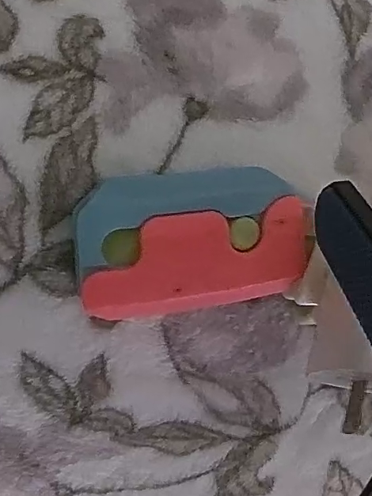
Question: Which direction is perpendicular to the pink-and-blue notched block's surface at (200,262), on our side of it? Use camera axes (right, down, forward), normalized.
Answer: x=0.28, y=0.13, z=-0.95

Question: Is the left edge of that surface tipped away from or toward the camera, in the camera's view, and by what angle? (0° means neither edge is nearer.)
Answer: toward by 18°

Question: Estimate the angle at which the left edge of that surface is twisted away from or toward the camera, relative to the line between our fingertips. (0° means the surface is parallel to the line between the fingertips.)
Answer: toward by 9°

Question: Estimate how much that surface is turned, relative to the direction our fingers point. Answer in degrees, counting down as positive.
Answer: -30

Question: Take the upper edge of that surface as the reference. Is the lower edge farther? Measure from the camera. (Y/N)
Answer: Y

